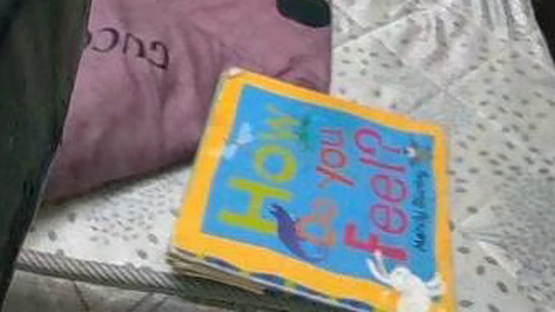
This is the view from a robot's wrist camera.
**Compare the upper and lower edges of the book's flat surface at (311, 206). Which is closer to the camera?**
lower

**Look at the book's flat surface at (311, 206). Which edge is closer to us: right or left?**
left

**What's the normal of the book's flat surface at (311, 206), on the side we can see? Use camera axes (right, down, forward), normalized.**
x=0.21, y=-0.59, z=-0.78

